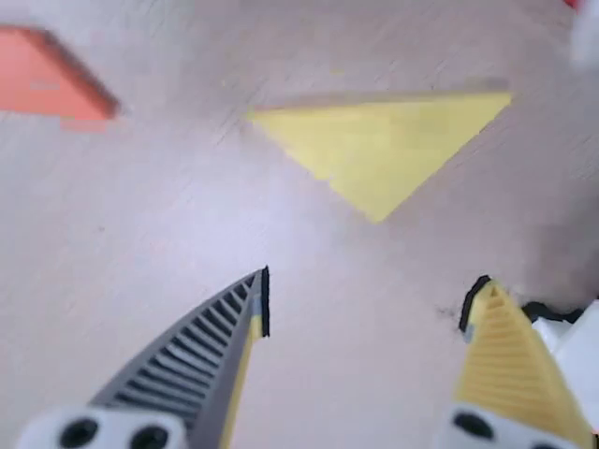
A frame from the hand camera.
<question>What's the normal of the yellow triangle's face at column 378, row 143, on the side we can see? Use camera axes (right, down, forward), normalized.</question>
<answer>(0.14, 0.47, -0.87)</answer>
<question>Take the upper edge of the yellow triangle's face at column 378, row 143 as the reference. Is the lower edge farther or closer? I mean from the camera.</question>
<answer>Farther</answer>
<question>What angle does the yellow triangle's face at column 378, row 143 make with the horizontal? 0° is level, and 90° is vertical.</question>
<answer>0 degrees</answer>
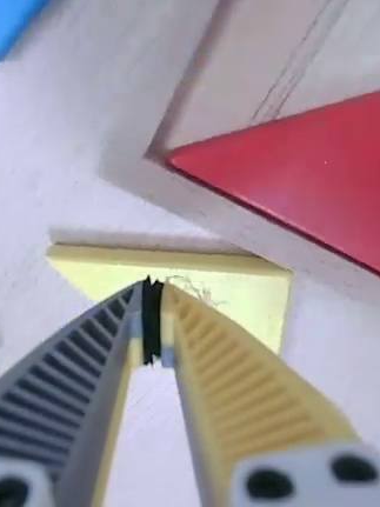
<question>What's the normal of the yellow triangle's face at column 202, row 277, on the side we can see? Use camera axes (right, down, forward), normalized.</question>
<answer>(0.00, 0.53, -0.85)</answer>
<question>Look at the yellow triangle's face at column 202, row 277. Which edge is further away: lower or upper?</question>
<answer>The lower edge</answer>
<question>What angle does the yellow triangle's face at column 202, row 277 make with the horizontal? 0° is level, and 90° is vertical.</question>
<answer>2 degrees</answer>
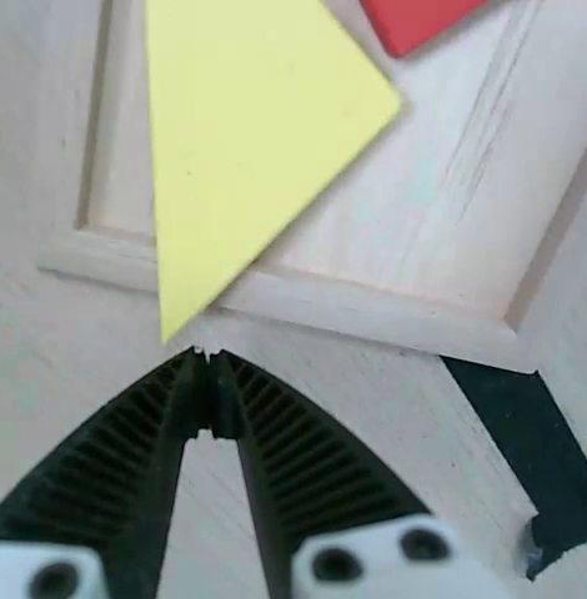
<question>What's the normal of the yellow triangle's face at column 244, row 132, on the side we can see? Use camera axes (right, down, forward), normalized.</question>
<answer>(0.06, 0.38, -0.92)</answer>
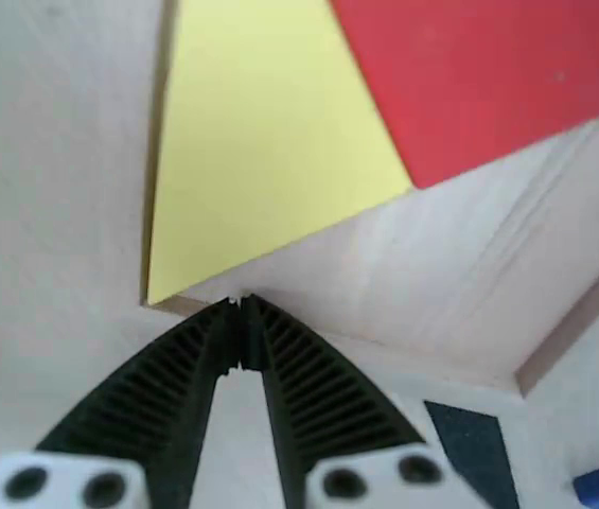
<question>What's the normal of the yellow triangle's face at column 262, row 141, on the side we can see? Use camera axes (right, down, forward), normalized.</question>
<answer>(-0.07, 0.61, -0.79)</answer>
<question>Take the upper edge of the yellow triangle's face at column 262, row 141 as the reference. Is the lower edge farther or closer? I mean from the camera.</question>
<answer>Farther</answer>
